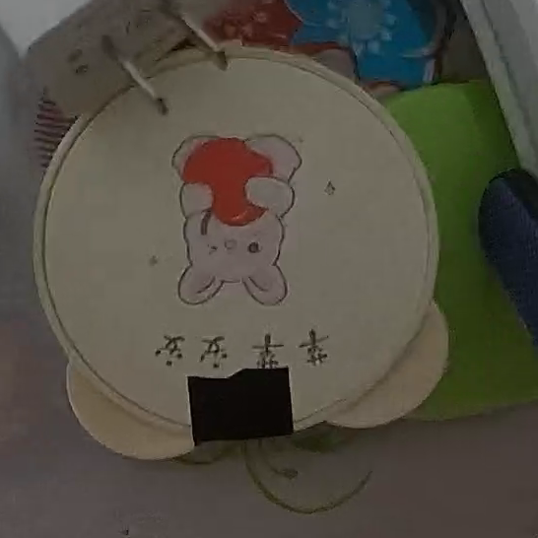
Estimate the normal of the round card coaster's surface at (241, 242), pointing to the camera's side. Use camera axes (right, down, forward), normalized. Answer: (0.04, 0.01, -1.00)
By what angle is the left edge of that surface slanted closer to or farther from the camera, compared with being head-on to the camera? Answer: 0 degrees
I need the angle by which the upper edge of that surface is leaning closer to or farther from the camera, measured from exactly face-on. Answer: farther from the camera by 2 degrees
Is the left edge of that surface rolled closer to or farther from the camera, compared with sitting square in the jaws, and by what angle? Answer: farther from the camera by 3 degrees
